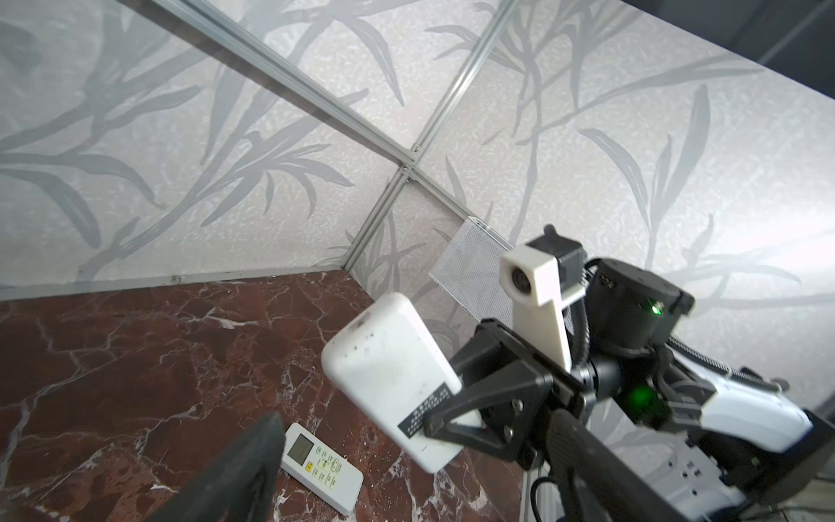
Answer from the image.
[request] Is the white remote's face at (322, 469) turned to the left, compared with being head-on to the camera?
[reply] Nope.
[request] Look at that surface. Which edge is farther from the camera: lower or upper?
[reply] The upper edge.
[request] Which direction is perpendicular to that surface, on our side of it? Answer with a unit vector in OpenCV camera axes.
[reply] x=0.57, y=-0.76, z=-0.30
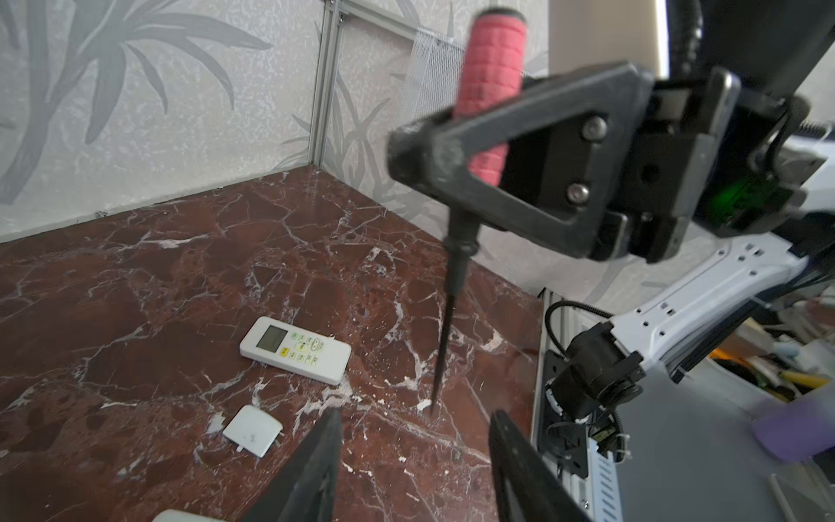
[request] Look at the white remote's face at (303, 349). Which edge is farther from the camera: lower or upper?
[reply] The upper edge.
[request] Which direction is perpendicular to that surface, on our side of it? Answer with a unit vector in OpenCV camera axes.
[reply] x=0.32, y=-0.76, z=-0.57
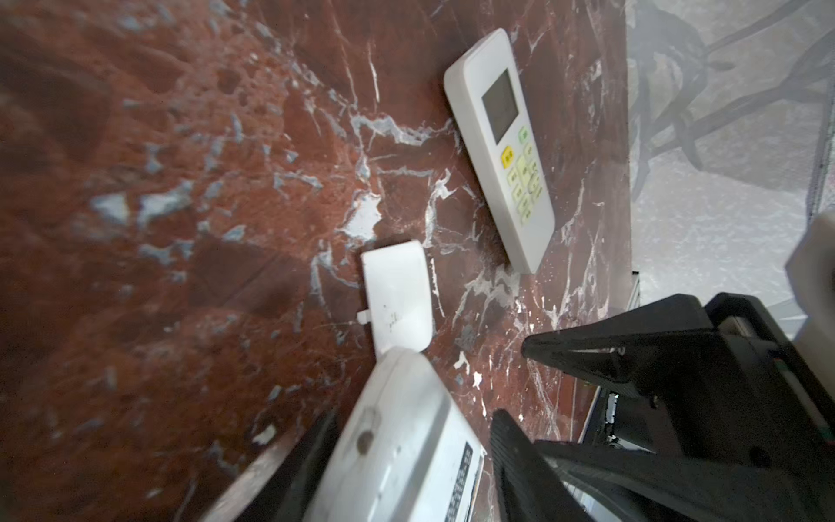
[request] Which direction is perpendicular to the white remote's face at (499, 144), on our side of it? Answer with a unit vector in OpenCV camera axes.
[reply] x=0.71, y=0.05, z=-0.70
